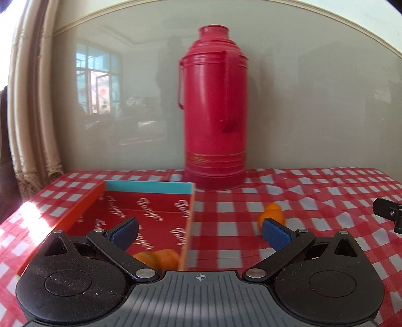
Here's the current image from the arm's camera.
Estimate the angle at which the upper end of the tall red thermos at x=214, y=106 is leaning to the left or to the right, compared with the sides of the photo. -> 2° to the left
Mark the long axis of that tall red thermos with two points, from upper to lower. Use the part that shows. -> x=209, y=24 and x=216, y=190
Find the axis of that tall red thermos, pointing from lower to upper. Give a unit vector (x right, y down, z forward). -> x=-0.05, y=-0.93, z=-0.36
